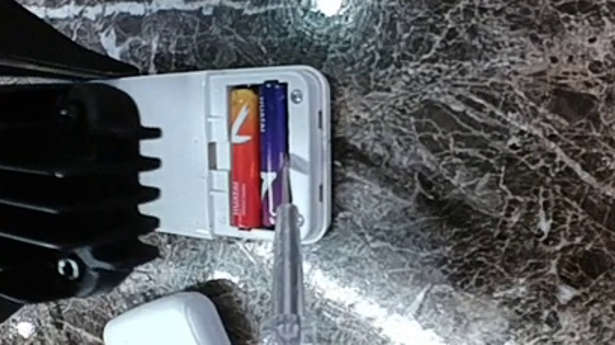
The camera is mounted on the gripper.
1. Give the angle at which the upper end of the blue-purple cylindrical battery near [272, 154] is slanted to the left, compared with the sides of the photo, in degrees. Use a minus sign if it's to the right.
-1
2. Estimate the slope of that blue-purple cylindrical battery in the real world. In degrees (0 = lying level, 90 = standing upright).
3°
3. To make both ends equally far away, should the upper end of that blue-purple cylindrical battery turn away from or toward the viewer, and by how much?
turn it 6° away from the viewer
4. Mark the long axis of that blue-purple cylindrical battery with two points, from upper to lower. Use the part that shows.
[274, 82] and [271, 226]
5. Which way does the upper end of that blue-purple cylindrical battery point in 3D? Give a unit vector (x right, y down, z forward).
(0.03, -0.99, -0.14)
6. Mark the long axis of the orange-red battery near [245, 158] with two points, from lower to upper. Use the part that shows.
[246, 228] and [244, 87]
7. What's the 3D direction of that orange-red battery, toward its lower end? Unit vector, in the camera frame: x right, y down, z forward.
(0.00, 0.99, 0.13)
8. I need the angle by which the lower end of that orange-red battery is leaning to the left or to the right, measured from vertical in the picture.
1° to the right
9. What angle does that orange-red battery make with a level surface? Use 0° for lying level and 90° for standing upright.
3°
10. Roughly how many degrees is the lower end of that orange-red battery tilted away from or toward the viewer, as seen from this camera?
6° away from the viewer
